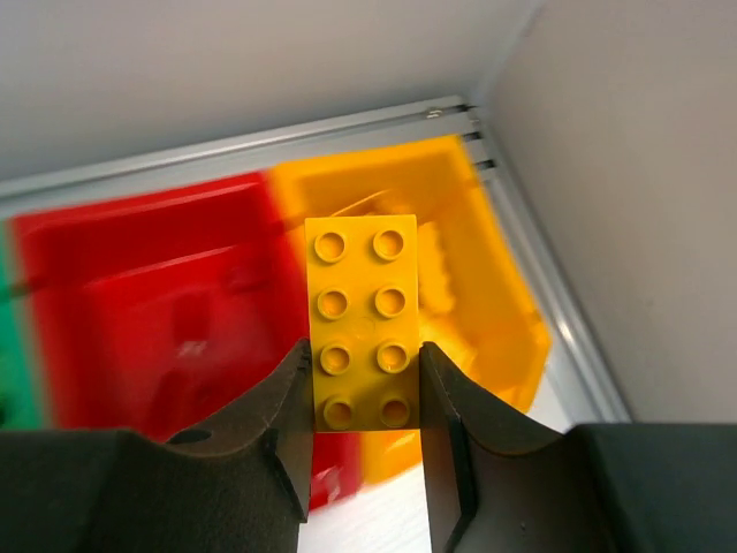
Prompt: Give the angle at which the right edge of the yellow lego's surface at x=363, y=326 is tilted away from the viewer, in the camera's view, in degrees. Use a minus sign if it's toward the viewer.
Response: 1

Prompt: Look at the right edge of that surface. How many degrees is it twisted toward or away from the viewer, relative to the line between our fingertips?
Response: 2 deg away

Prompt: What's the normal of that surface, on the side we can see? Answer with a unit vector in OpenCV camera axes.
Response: [0.03, 0.02, -1.00]

